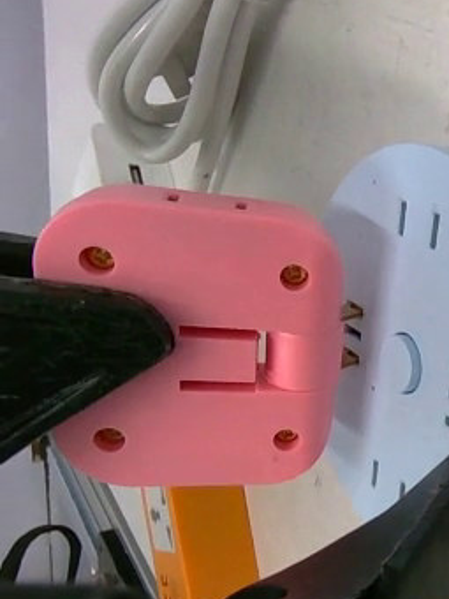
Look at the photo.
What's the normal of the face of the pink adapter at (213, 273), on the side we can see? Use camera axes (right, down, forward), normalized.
(-0.04, 0.35, -0.94)
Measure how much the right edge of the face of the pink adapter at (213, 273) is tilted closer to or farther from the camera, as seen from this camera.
3° closer
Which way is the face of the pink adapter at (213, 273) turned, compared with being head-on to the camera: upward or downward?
down
